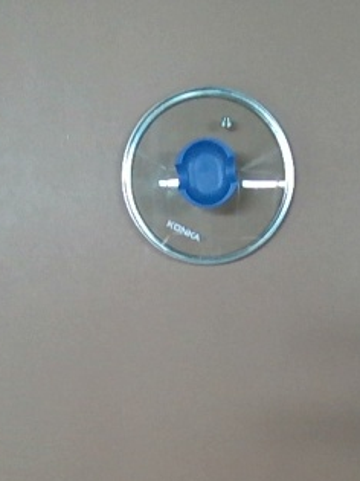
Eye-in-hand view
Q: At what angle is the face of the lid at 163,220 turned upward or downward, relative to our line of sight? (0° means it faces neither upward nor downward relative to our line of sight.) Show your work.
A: Normal (right, down, forward): x=-0.06, y=-0.01, z=-1.00
Result: 2° up.
